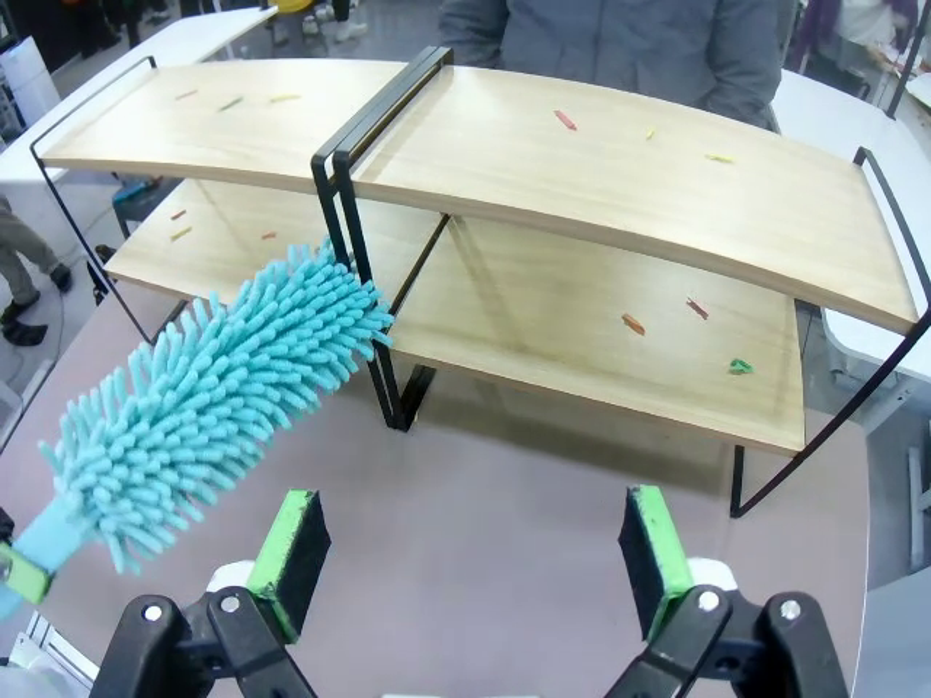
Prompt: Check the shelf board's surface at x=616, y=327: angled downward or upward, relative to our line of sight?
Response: Up

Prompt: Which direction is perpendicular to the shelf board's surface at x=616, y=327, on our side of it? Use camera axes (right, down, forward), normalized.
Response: [-0.03, -0.60, -0.80]

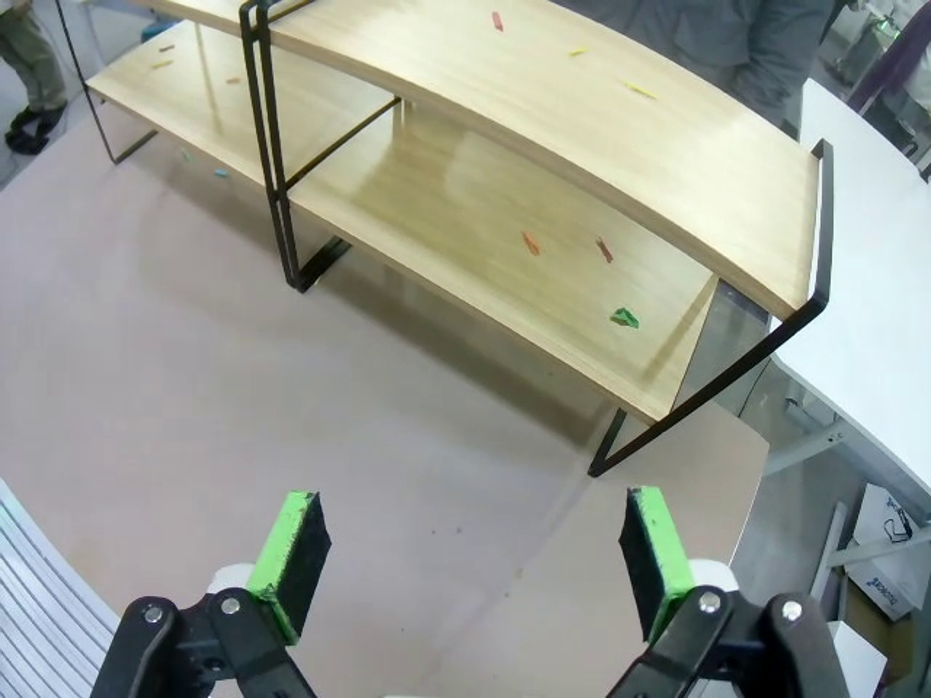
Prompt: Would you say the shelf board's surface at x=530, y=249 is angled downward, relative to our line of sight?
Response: Nope

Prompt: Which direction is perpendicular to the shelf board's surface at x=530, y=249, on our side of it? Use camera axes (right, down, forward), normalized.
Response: [0.16, -0.46, -0.87]

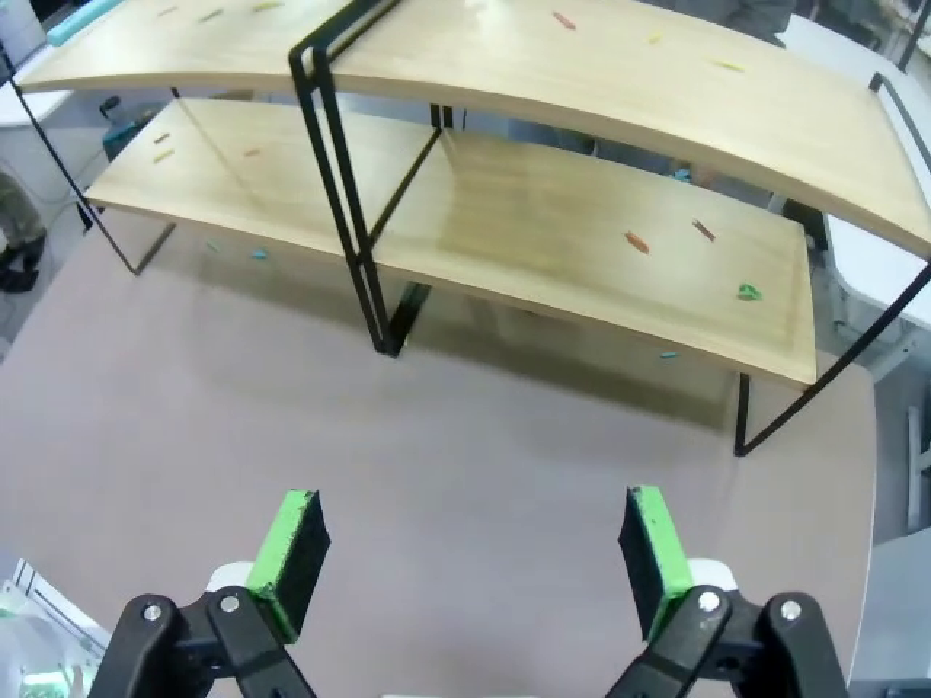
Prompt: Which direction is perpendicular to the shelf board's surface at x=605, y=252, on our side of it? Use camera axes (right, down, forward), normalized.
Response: [-0.02, -0.51, -0.86]

